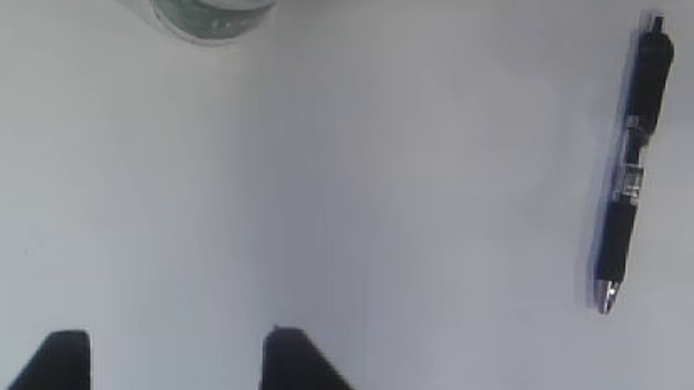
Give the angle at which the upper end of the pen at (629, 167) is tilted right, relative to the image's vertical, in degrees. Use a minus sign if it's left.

12

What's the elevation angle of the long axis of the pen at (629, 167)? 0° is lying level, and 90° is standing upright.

1 degree.

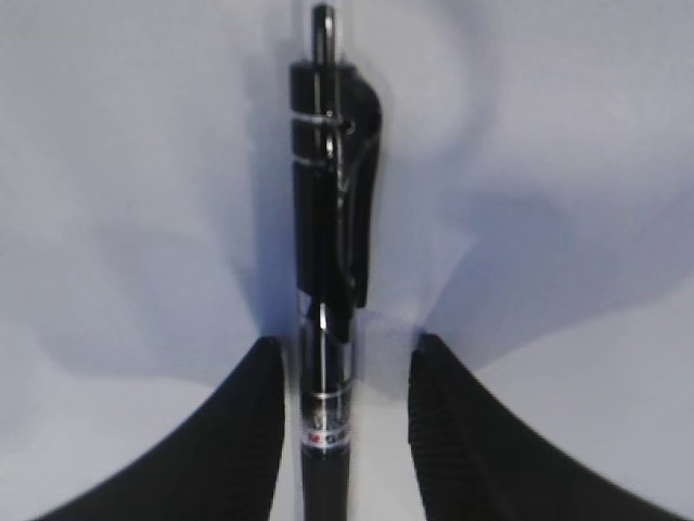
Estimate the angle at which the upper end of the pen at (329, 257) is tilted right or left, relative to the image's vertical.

Right by 1 degree.

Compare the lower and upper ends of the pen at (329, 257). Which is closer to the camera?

The upper end.

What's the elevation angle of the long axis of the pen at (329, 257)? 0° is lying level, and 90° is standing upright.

3 degrees.

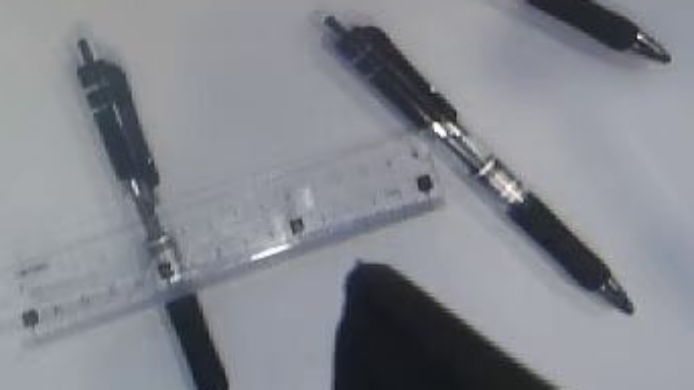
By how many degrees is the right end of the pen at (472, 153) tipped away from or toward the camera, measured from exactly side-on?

Away from the camera by 18 degrees.

